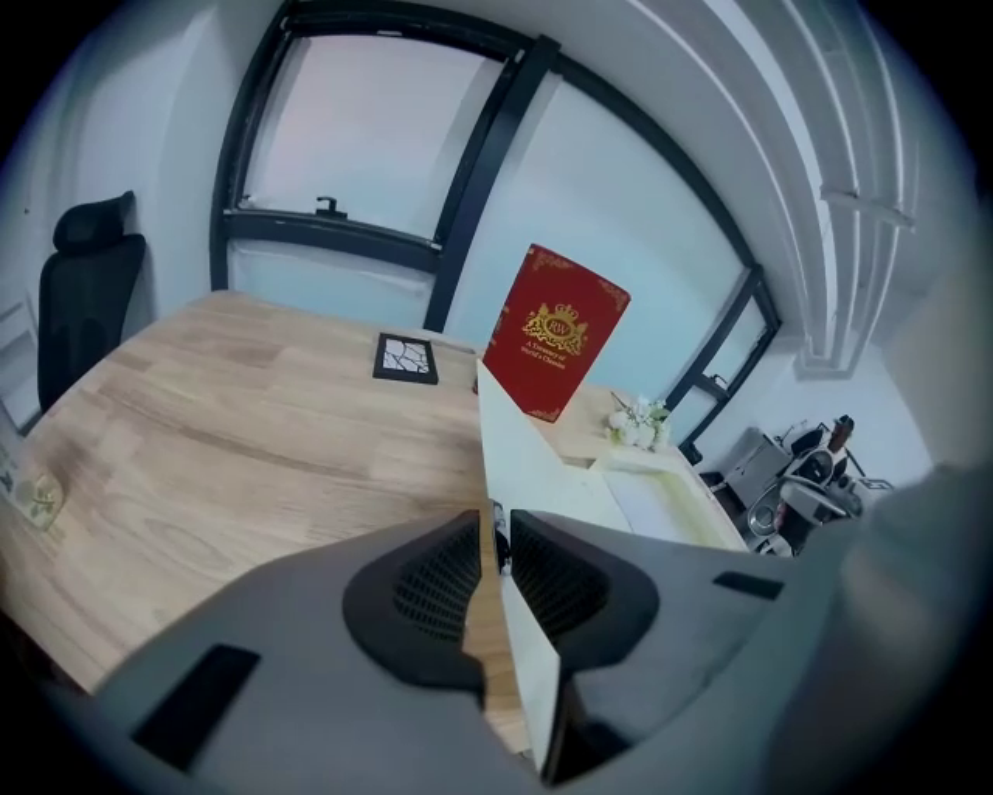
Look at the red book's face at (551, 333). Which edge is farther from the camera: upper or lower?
The lower edge.

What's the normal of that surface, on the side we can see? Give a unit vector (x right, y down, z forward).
x=-0.09, y=0.51, z=-0.85

